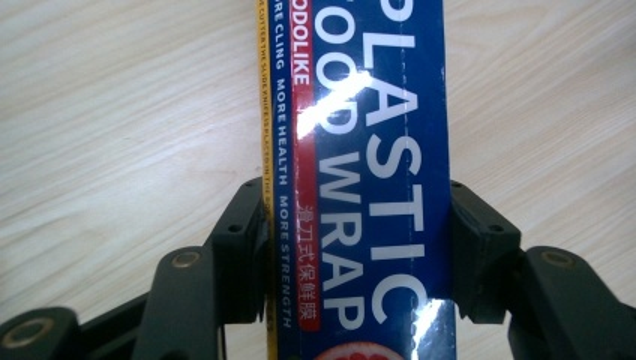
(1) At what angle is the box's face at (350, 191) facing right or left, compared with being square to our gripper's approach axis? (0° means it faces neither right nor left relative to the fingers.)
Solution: Right by 8°
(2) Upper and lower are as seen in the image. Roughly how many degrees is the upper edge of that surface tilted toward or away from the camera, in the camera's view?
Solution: Away by 2°
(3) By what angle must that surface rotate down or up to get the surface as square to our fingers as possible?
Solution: Turn it down by 21°
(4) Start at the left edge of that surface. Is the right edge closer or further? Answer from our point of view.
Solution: Further
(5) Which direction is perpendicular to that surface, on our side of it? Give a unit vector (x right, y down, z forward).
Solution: x=0.12, y=-0.06, z=-0.99
